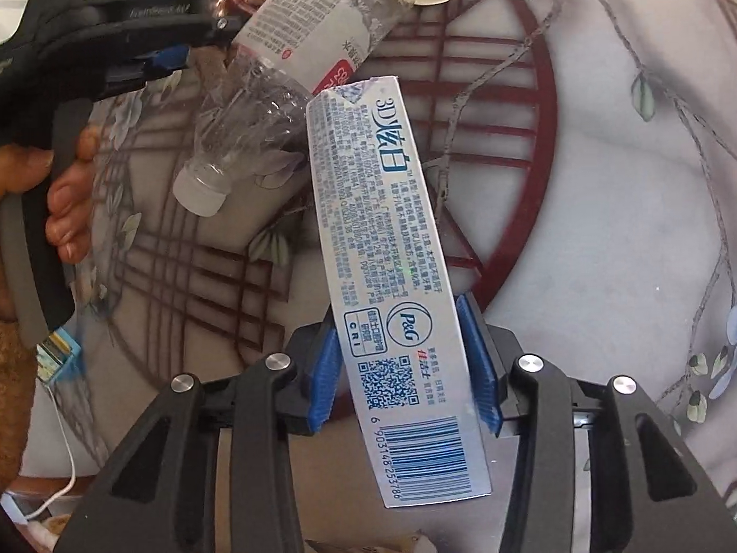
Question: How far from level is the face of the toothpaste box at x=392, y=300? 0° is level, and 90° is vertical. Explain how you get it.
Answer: Normal (right, down, forward): (-0.23, -0.03, -0.97)
Up: (-0.31, -0.02, -0.95)
Result: 5 degrees.

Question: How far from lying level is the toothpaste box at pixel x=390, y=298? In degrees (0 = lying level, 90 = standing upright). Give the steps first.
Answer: Ends: lower x=444, y=507; upper x=345, y=84
Axis, upper to lower (right, down, forward): (0.21, 0.97, -0.09)
Up: (-0.31, -0.02, -0.95)
Result: 0 degrees.

